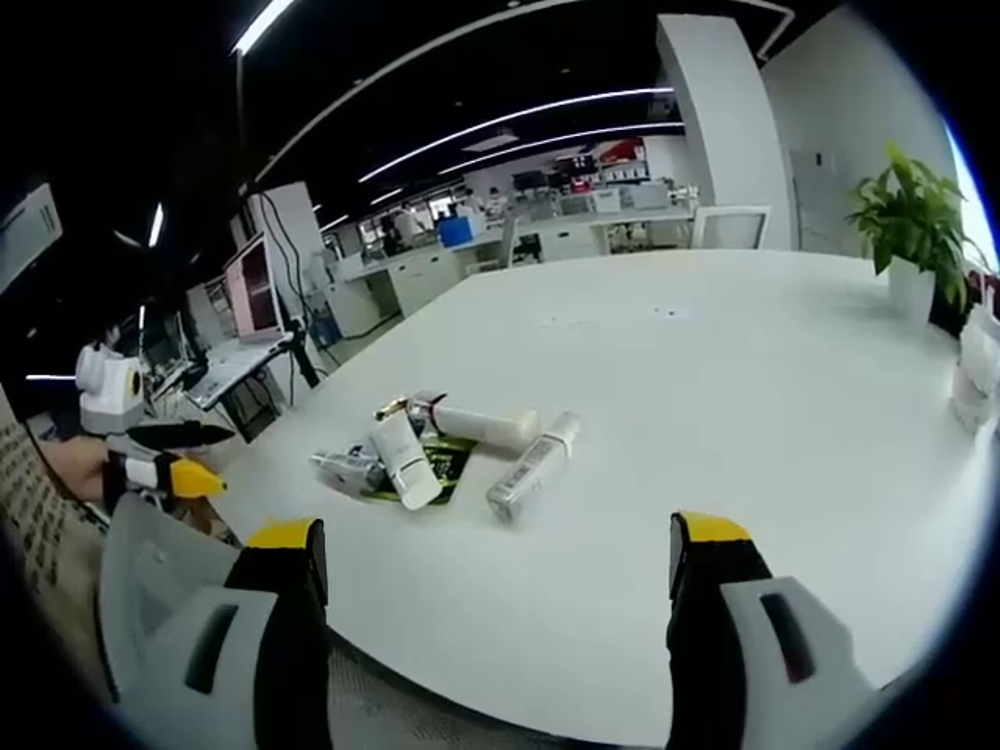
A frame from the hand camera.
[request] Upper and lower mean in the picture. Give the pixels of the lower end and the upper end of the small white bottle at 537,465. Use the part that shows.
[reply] 494,512 and 577,416
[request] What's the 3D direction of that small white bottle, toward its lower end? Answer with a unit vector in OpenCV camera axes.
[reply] [-0.62, 0.50, -0.61]
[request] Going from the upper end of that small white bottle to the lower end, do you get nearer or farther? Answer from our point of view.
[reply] Nearer.
